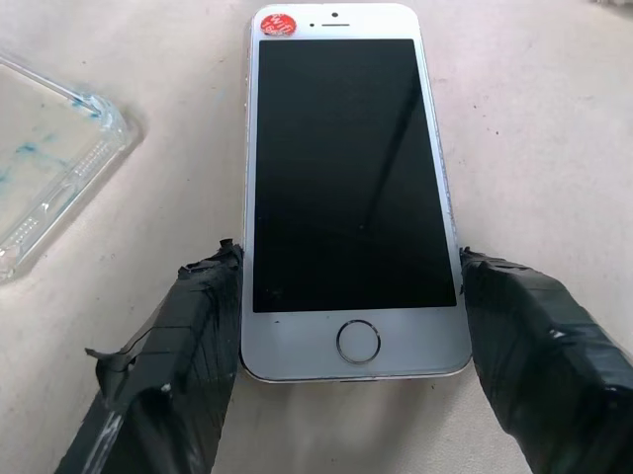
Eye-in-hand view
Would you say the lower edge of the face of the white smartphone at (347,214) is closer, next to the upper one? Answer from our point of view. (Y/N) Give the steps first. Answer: Normal (right, down, forward): x=0.02, y=-0.37, z=-0.93
Result: Y
